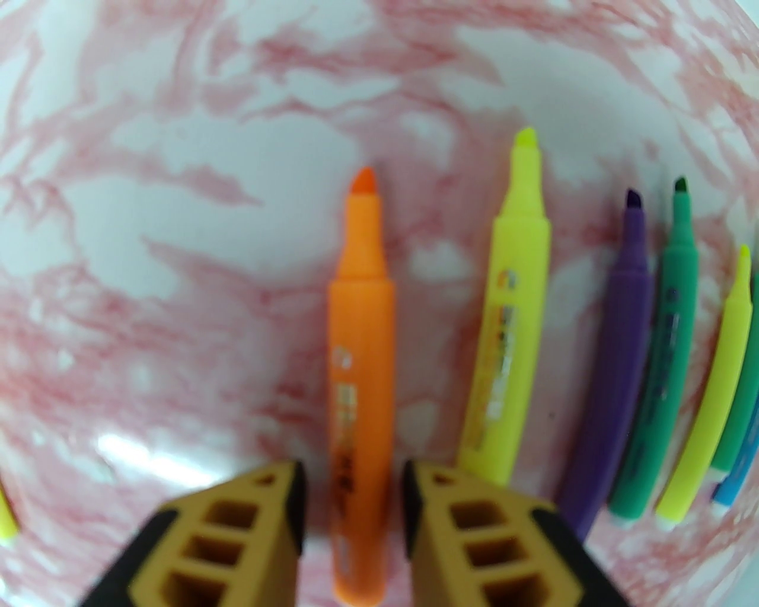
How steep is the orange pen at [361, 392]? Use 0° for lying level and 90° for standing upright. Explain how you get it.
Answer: Ends: upper [362, 167]; lower [357, 606]
Axis, lower to upper (right, down, forward): [0.01, -1.00, -0.01]
Up: [0.11, 0.04, -0.99]
Result: 2°
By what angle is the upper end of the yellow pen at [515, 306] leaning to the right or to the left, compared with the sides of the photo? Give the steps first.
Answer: Ends: upper [526, 127]; lower [480, 481]
Result: right by 7°
